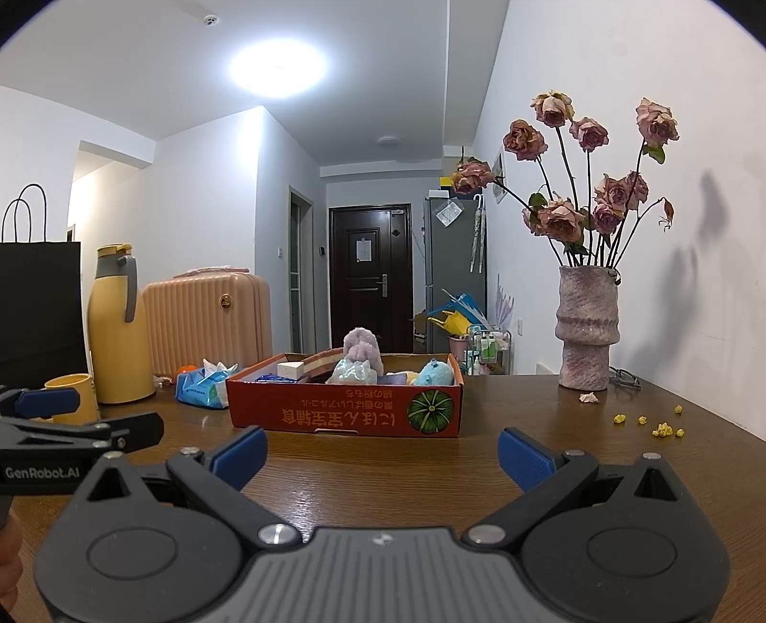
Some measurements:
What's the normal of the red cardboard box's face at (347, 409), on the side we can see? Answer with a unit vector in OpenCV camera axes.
(-0.11, 0.10, -0.99)
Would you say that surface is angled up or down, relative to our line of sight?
Down.
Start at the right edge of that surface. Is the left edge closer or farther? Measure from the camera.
Farther.
